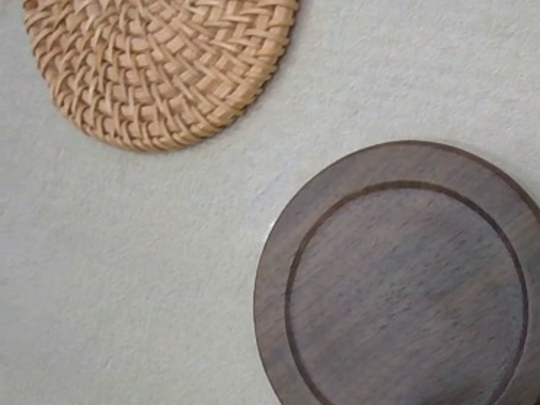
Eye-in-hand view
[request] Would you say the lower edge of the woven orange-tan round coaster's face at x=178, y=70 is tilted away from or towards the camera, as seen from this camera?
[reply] Towards
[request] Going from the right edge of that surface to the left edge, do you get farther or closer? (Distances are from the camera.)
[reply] Farther
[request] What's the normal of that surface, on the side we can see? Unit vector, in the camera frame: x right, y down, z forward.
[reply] (-0.55, -0.17, -0.82)
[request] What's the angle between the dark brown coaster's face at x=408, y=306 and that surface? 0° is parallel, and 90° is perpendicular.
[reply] 1°
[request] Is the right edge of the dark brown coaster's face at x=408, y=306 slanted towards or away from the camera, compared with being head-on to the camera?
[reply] Towards
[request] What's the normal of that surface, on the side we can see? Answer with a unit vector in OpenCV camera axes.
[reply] (-0.54, -0.19, -0.82)
